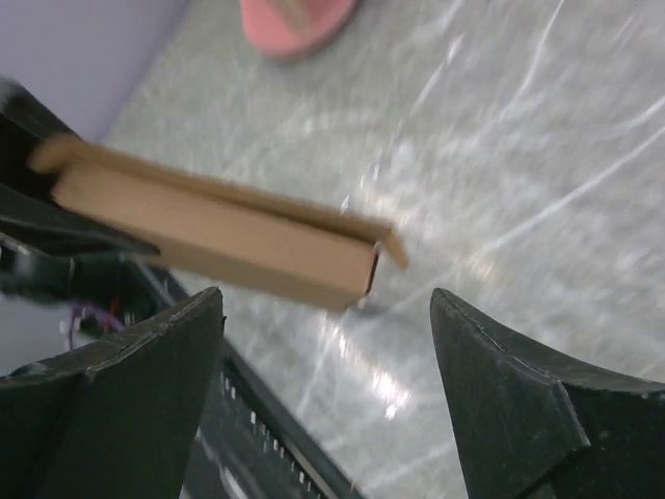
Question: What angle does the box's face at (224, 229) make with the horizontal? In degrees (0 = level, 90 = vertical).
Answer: 34 degrees

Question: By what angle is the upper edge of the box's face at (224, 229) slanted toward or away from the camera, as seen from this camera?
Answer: away by 6 degrees

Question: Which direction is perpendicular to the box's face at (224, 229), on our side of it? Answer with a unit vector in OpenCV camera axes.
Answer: x=0.08, y=-0.06, z=-1.00

